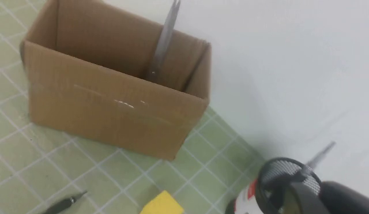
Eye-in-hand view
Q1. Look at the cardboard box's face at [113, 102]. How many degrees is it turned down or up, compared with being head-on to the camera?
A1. down by 50 degrees

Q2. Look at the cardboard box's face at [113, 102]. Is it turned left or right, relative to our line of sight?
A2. left

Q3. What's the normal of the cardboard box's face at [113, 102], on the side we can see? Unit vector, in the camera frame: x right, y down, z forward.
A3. x=-0.13, y=0.74, z=-0.66

